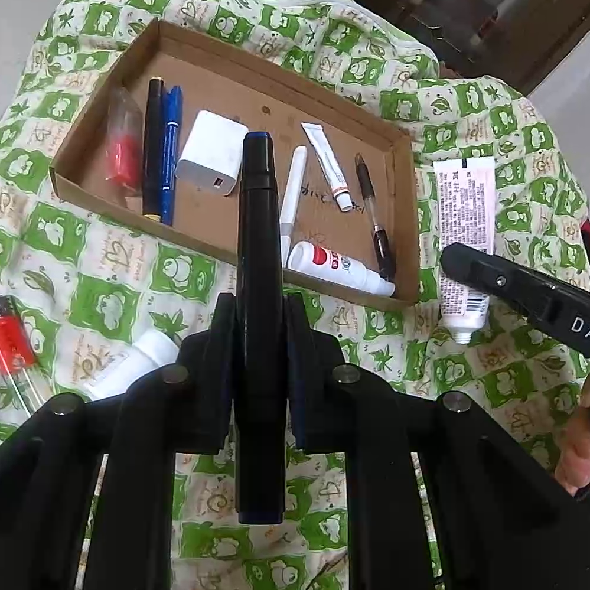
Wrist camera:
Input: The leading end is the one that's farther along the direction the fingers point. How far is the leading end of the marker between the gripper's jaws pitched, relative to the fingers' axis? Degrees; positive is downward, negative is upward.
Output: -44
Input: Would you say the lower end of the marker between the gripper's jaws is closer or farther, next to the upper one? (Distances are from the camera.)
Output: closer
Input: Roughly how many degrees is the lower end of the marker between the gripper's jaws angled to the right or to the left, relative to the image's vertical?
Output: 0 deg
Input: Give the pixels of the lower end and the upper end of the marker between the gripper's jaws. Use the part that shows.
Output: (262, 524) and (258, 131)
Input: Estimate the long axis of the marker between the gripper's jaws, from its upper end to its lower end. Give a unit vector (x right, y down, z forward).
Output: (0.05, 0.95, -0.30)
